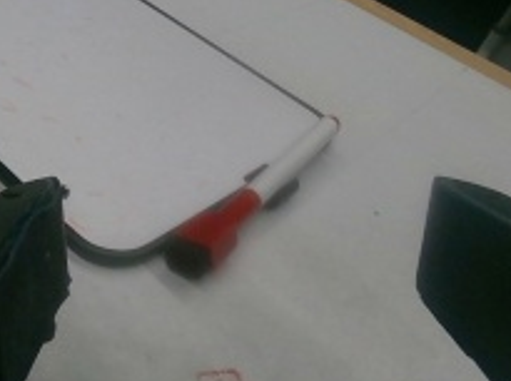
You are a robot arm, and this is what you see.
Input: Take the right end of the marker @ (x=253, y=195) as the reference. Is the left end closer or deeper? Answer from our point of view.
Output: Closer.
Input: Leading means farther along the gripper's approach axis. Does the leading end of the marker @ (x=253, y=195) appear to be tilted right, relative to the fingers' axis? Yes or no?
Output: Yes.
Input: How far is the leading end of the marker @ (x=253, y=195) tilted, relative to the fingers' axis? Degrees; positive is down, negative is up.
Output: -13
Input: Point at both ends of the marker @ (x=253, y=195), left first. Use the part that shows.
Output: (x=172, y=270) and (x=336, y=119)
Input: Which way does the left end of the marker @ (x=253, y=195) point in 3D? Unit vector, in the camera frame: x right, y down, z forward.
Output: [-0.45, 0.42, -0.79]
